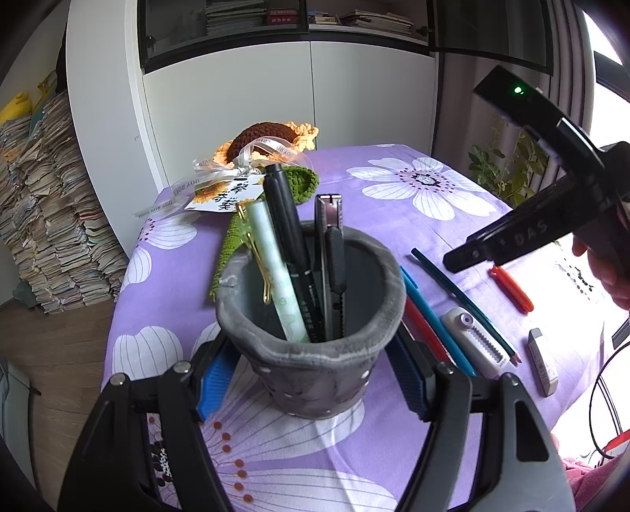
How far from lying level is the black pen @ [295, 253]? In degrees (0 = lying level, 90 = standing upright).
63 degrees
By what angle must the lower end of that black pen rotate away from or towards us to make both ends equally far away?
Turn it towards us by 17 degrees
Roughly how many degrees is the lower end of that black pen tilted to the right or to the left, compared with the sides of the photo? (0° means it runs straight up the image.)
Right by 16 degrees
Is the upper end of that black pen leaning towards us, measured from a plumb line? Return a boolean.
False
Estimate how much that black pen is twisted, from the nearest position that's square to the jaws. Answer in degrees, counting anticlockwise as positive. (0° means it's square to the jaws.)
14
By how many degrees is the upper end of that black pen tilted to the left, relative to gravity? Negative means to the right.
9
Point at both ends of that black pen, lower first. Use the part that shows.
[320, 342] and [271, 164]
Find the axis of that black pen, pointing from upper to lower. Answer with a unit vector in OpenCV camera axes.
(0.24, 0.93, 0.28)
